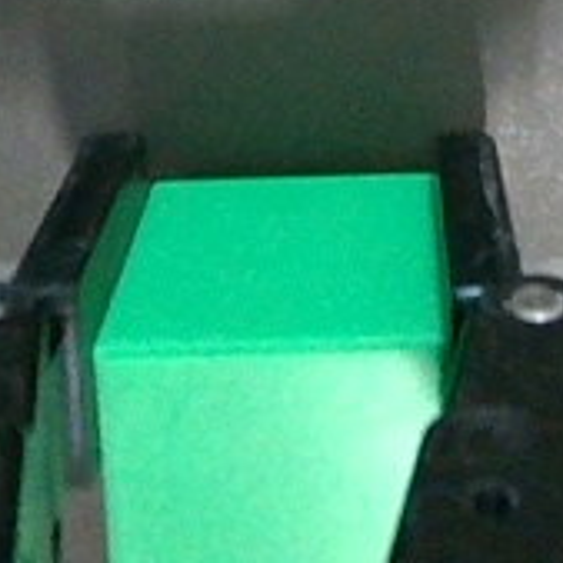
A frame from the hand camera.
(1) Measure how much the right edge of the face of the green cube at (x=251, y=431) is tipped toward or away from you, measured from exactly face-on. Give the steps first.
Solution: Normal (right, down, forward): x=-0.06, y=0.47, z=-0.88
Result: toward by 5°
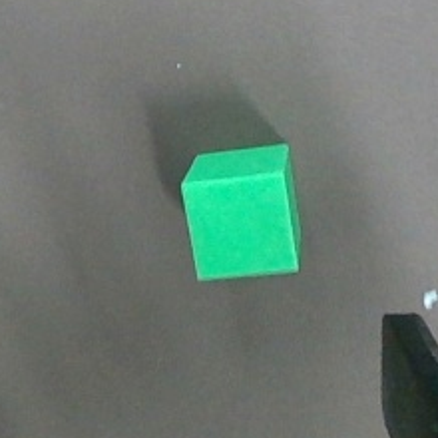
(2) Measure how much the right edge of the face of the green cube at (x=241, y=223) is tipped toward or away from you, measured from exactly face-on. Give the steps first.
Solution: Normal (right, down, forward): x=-0.11, y=0.35, z=-0.93
Result: toward by 5°
